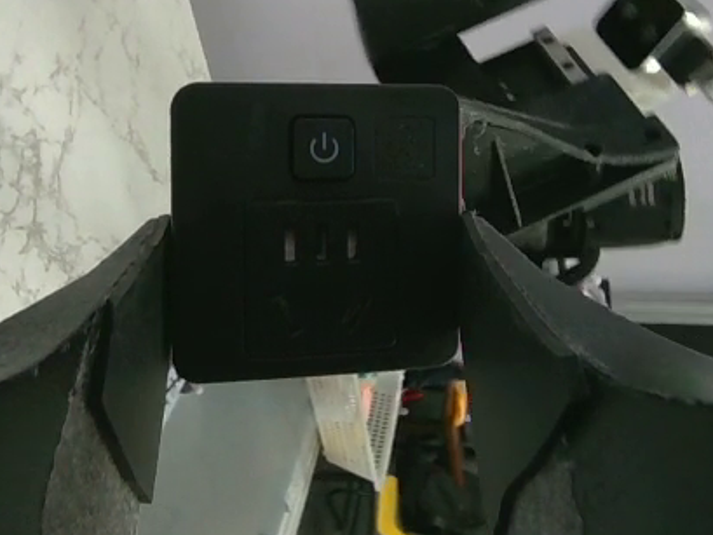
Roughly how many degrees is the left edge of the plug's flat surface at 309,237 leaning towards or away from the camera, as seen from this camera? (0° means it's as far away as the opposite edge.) towards by 7°
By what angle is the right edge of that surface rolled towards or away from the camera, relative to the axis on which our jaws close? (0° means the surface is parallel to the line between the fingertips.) away by 9°
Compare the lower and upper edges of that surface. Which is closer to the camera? upper
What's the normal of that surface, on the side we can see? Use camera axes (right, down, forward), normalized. x=0.19, y=0.18, z=-0.96
